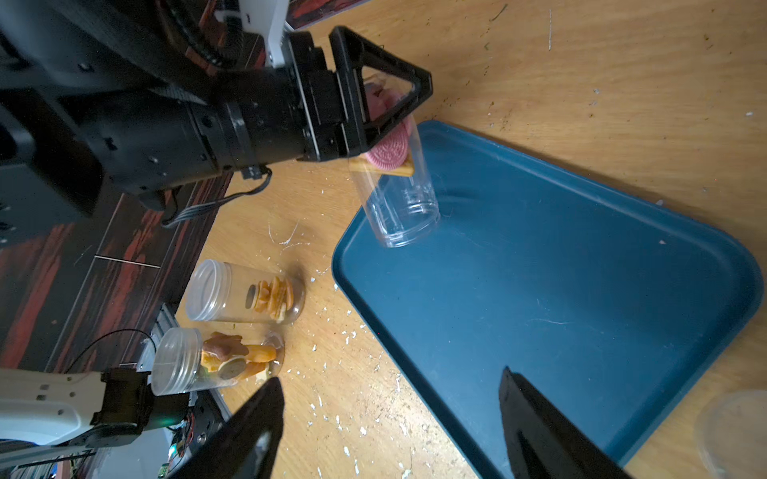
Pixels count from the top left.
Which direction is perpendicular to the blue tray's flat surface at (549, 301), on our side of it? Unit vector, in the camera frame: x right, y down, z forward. x=-0.57, y=-0.28, z=-0.77
